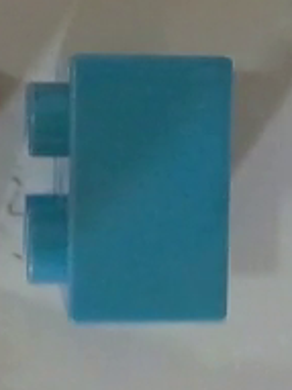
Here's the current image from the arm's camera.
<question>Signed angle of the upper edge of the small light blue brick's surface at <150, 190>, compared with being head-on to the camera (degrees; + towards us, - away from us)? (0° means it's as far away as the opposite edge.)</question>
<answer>7</answer>
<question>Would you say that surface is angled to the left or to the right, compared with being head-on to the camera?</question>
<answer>To the right</answer>
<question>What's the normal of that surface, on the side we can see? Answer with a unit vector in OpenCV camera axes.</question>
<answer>(0.16, 0.12, -0.98)</answer>
